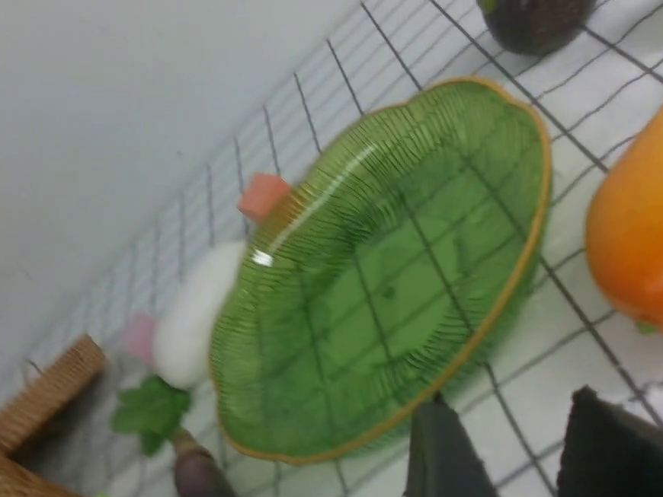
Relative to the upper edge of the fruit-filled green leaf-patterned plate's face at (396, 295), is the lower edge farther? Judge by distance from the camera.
No
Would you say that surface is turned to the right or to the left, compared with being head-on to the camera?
To the left
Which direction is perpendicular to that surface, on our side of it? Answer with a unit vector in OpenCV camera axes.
[-0.69, -0.52, -0.51]
